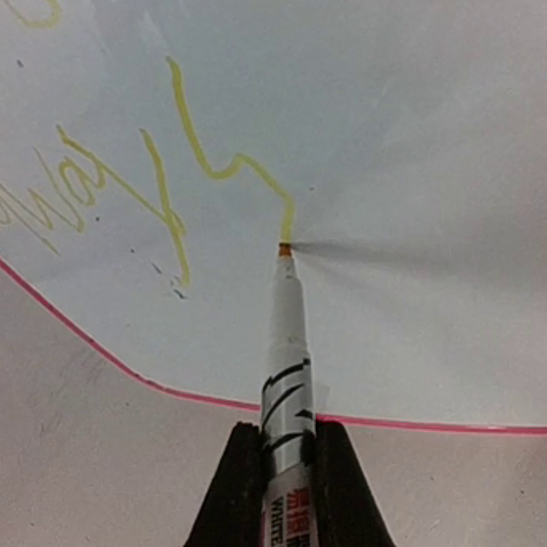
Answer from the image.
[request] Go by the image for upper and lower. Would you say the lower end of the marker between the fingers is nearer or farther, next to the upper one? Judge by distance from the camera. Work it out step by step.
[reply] Ends: lower [287, 546]; upper [289, 244]
Axis, upper to lower (right, down, forward): x=-0.03, y=0.60, z=-0.80
Result: nearer
